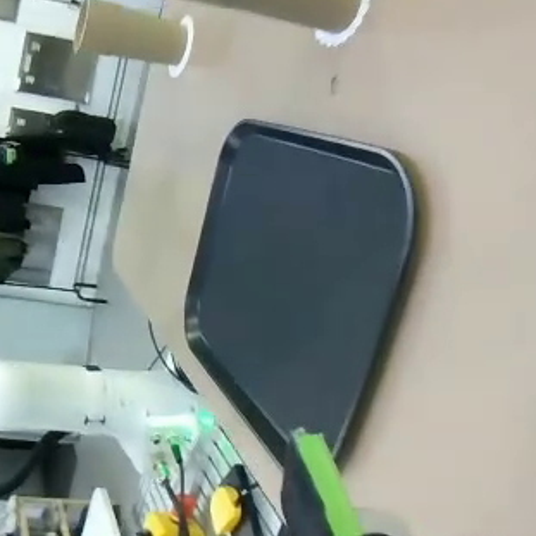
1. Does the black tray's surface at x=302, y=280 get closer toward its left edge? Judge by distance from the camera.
No.
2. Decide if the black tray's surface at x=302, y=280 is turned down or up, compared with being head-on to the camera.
Up.
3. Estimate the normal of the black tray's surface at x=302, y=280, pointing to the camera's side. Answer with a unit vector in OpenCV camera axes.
(-0.87, -0.12, -0.48)
